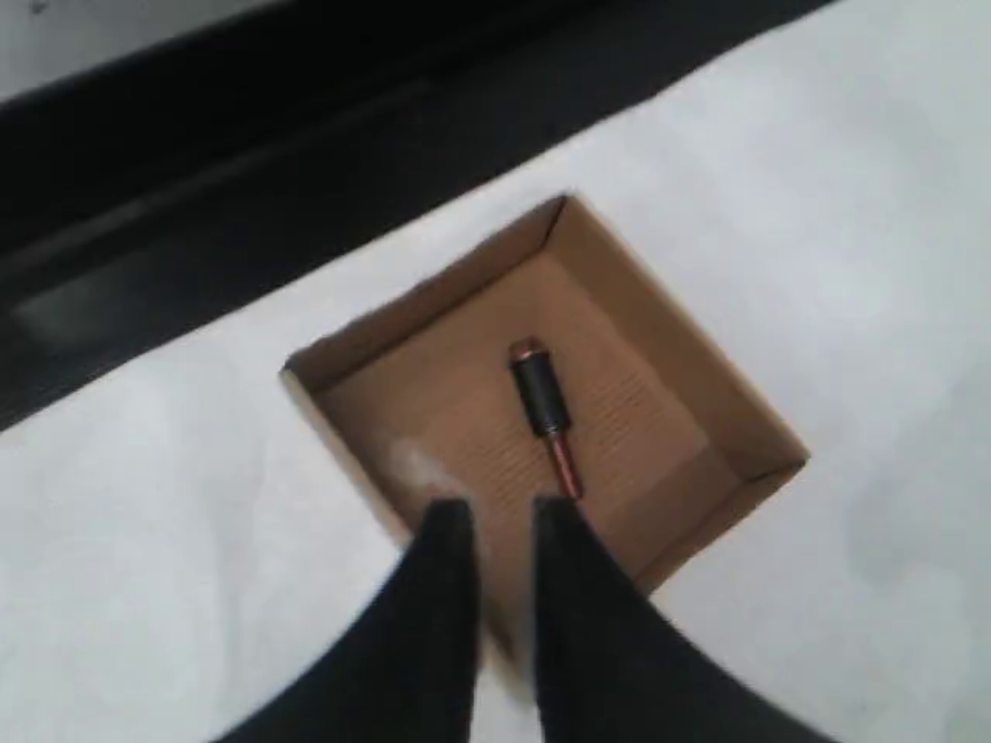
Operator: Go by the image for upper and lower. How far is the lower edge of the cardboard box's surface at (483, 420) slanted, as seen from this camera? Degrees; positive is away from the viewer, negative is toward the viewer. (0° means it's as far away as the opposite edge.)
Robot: -15
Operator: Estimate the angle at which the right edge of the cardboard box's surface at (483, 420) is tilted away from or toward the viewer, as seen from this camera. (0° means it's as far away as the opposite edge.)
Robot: away by 7 degrees
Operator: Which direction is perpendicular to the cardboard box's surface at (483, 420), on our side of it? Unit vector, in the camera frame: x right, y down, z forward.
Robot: (0.14, -0.31, -0.94)
